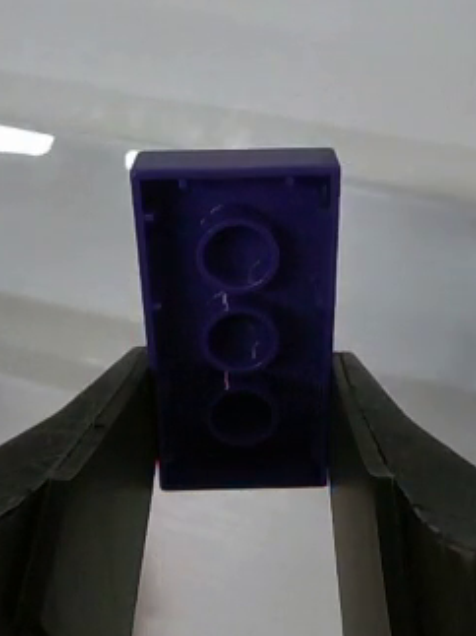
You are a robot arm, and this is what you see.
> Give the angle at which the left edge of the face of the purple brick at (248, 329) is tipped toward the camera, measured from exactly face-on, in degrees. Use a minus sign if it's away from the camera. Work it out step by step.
Normal (right, down, forward): (0.02, 0.44, -0.90)
Result: 2
